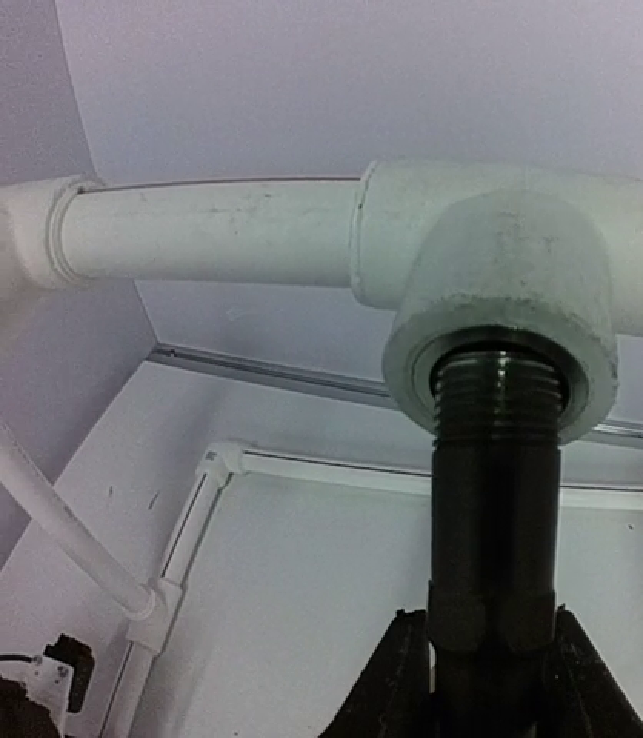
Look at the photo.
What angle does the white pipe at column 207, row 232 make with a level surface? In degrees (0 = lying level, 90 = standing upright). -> 1 deg
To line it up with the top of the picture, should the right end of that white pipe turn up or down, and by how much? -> turn it up by 2 deg
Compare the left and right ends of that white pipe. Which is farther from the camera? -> left
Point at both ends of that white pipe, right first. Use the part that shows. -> column 354, row 240 and column 60, row 231
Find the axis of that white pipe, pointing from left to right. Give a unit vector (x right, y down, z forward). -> x=0.92, y=0.13, z=-0.36
